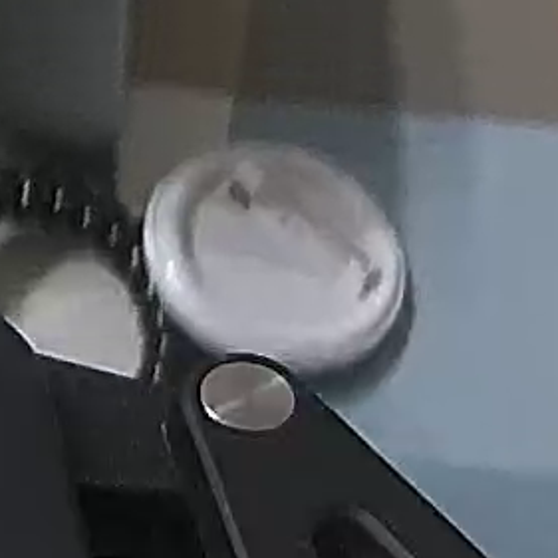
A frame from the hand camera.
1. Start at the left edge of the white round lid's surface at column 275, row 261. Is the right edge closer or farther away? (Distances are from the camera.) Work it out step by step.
Normal (right, down, forward): (0.29, -0.57, -0.77)
Result: farther away
